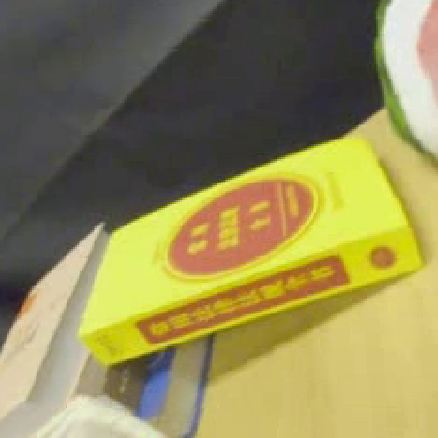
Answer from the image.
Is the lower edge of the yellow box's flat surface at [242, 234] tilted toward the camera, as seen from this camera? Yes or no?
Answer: Yes
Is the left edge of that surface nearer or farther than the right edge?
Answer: Farther
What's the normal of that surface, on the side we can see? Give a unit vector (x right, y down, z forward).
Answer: (-0.48, -0.76, -0.44)
